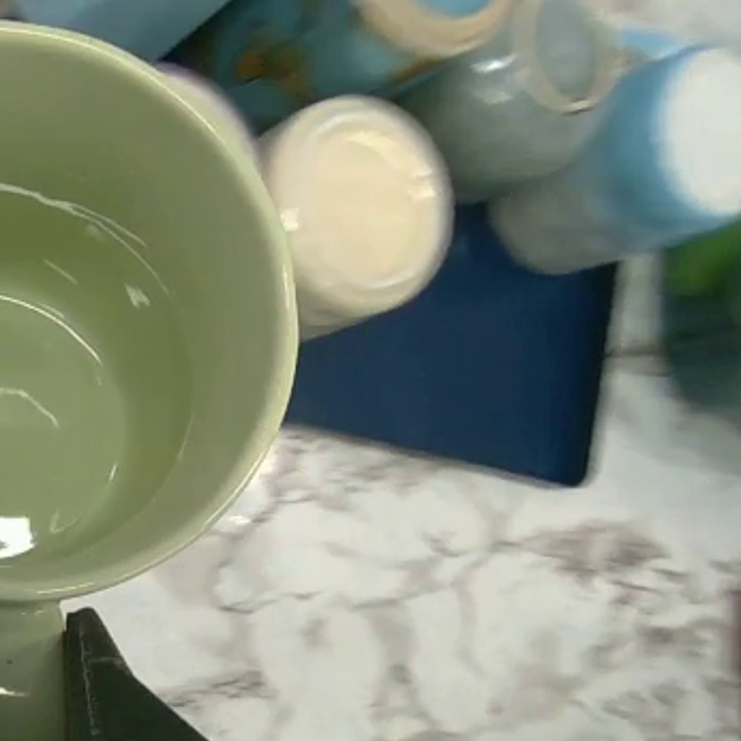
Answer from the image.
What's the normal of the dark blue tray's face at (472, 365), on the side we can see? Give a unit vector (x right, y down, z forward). (0.63, -0.14, -0.76)
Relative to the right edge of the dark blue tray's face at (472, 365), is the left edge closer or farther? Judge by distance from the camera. Closer.
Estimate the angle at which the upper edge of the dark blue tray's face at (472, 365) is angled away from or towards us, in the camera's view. 11 degrees away from us.
